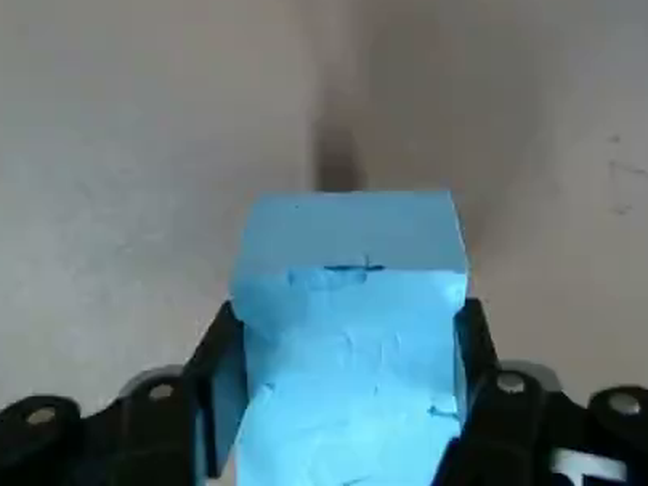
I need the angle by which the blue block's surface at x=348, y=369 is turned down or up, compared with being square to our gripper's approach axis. 0 degrees
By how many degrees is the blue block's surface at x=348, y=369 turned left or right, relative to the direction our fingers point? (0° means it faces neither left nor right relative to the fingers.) 1 degree right
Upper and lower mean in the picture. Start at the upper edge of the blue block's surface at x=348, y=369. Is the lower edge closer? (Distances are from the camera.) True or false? False
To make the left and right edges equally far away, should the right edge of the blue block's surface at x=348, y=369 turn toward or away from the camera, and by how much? Turn it 3 degrees away from the camera
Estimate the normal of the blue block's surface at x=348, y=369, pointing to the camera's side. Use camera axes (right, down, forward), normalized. [-0.09, 0.33, -0.94]
